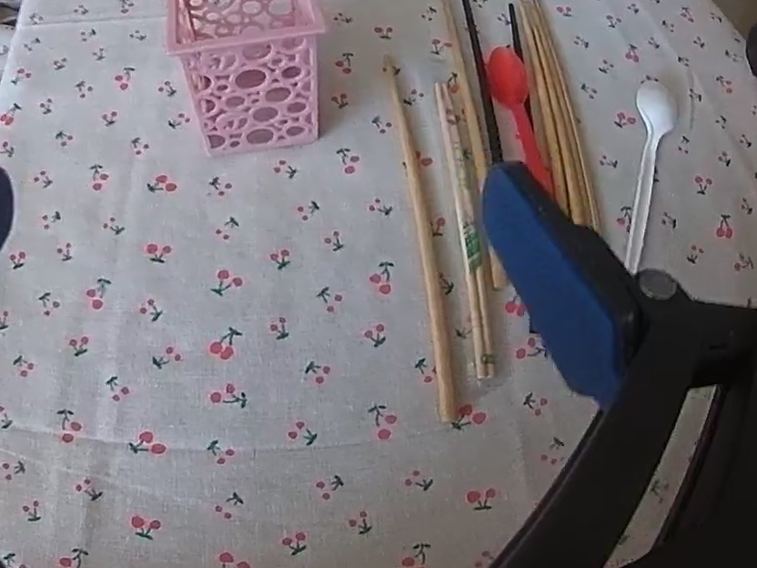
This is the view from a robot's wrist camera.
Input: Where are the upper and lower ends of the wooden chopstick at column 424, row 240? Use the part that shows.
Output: column 387, row 56 and column 450, row 422
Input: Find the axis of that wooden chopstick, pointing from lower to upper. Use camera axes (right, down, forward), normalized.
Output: x=-0.13, y=-0.94, z=0.33
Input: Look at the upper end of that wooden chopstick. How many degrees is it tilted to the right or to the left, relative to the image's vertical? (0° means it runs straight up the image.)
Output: 10 deg left.
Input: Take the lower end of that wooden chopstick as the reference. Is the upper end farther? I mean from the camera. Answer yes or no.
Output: Yes.
